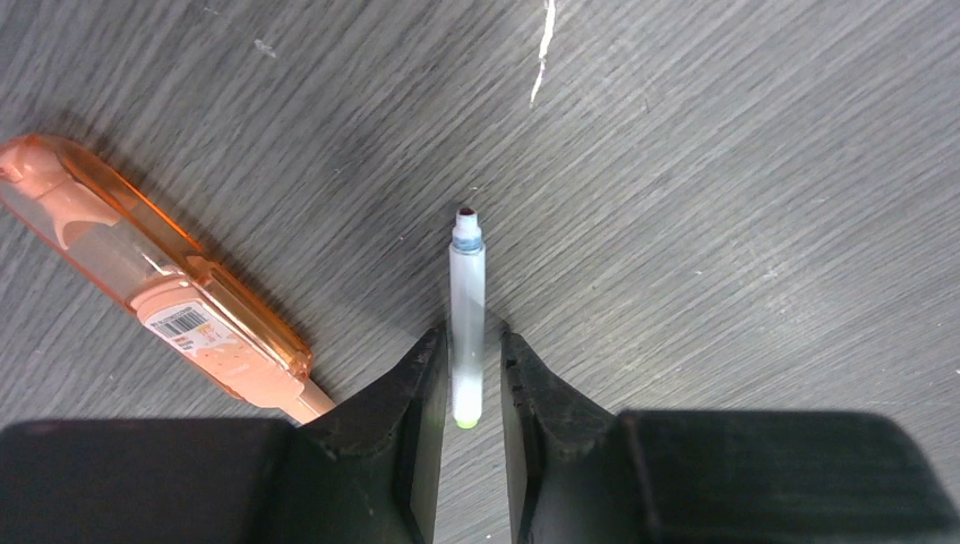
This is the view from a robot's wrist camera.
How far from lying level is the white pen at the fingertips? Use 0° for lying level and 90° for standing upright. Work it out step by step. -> Ends: upper column 467, row 207; lower column 467, row 427
Axis, lower to upper (right, down, forward): (0.01, -0.82, -0.57)
Up: (0.08, 0.62, -0.78)
Result: 4°.
